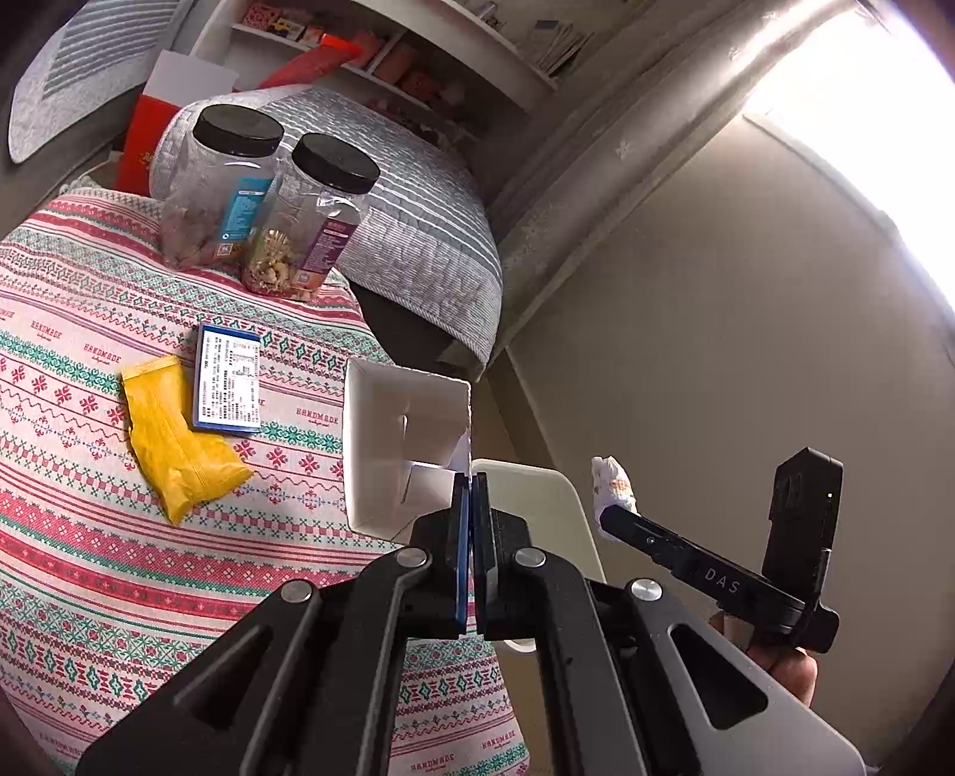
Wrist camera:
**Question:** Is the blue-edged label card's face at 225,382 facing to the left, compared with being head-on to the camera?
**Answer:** no

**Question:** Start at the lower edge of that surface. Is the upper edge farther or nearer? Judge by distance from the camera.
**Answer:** farther

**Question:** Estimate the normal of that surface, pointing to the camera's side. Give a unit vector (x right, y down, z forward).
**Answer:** [0.75, -0.43, -0.51]

